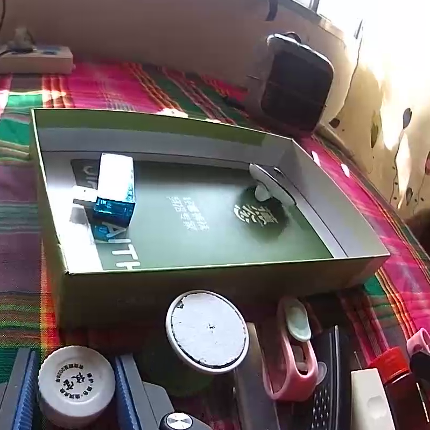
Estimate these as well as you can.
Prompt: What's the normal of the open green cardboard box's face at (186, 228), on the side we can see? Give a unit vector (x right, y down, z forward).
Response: (0.40, -0.74, -0.54)

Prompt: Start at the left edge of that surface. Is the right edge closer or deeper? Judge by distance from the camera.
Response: Deeper

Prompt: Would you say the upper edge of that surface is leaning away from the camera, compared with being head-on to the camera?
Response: Yes

